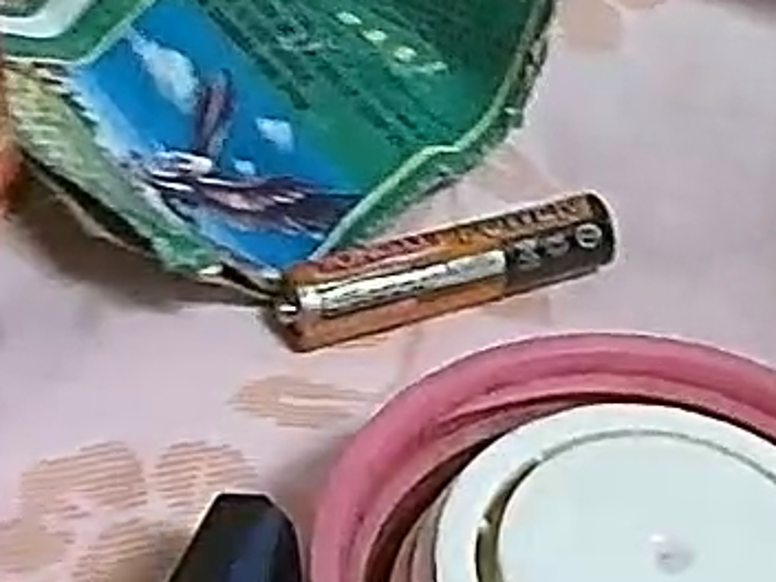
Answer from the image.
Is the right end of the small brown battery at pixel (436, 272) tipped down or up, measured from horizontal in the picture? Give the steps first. Ends: right (614, 226); left (259, 317)
Result: Up
